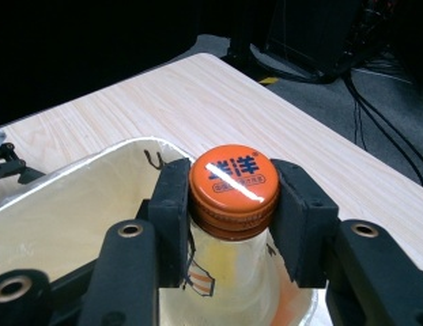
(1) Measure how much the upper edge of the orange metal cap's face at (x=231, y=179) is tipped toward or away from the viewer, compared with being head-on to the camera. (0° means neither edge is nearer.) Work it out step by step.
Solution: Normal (right, down, forward): [0.03, -0.68, -0.73]
Result: Away by 40°.
